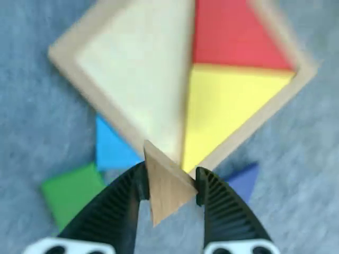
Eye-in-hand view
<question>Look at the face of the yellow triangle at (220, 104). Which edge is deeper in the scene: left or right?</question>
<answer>right</answer>
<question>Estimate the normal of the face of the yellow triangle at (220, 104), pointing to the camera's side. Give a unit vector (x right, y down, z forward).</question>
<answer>x=0.10, y=0.15, z=-0.98</answer>
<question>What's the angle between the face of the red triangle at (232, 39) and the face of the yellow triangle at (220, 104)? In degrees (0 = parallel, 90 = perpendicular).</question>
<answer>2°</answer>
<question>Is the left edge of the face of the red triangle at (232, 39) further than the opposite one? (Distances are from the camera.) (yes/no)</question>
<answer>no</answer>
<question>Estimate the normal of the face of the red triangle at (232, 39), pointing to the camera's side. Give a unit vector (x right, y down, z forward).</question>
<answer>x=0.09, y=0.18, z=-0.98</answer>
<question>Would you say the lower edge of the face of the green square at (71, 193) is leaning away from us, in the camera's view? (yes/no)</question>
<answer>yes</answer>
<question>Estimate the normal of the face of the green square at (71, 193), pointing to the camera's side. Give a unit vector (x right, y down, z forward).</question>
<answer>x=0.10, y=0.13, z=-0.99</answer>
